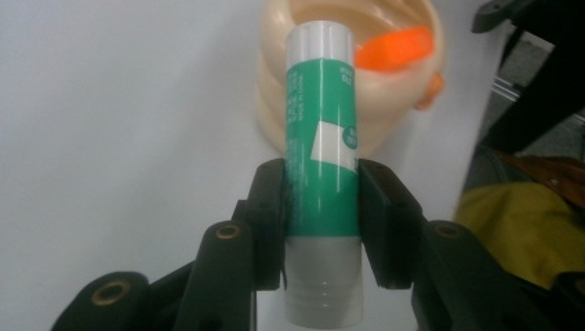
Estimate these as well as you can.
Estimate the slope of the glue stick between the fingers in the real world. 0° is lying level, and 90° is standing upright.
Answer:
11 degrees
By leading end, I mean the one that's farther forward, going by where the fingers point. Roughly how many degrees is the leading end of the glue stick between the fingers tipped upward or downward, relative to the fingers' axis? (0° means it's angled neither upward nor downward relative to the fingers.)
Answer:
upward by 62 degrees
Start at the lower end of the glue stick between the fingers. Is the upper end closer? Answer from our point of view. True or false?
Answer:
false
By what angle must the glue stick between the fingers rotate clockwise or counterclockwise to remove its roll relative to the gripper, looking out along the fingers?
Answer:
0 degrees
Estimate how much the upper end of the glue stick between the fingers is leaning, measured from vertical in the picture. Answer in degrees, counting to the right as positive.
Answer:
-1
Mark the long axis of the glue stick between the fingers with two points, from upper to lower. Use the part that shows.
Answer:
(x=319, y=21) and (x=324, y=328)
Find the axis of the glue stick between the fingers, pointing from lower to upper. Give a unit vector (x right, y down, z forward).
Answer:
[0.00, -0.98, 0.17]
